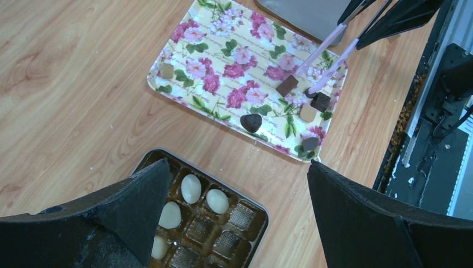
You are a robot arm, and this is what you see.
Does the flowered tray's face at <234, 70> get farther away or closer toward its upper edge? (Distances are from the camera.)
Farther away
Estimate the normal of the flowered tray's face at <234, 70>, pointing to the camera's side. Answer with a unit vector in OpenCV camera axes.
x=0.15, y=-0.23, z=-0.96
